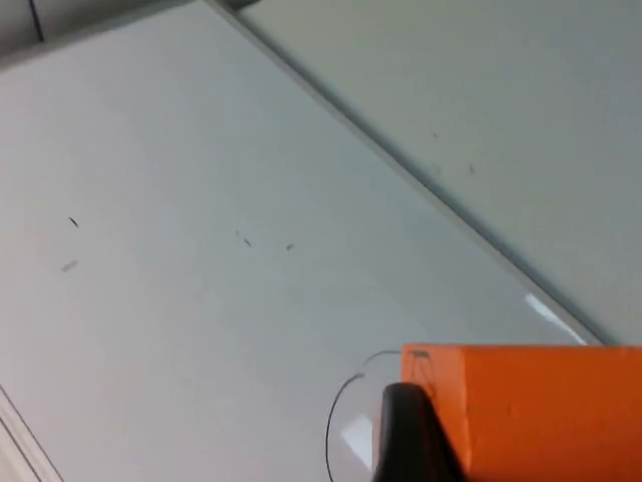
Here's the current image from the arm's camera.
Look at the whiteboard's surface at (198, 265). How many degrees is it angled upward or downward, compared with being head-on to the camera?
Up by 33°
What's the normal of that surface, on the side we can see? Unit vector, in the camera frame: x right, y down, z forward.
x=0.14, y=-0.58, z=-0.80
